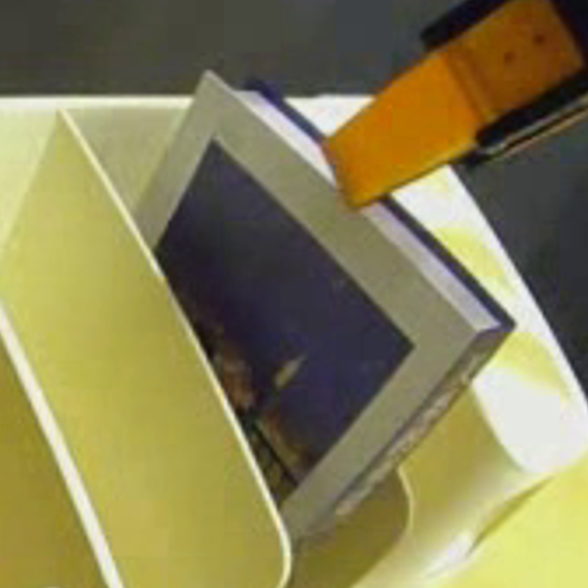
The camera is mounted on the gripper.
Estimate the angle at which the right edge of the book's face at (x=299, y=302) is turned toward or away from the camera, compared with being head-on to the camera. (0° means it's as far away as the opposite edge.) Toward the camera by 40°
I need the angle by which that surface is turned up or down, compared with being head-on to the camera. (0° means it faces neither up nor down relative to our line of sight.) Down by 7°
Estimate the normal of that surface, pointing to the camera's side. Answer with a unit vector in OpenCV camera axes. x=-0.64, y=0.10, z=-0.76
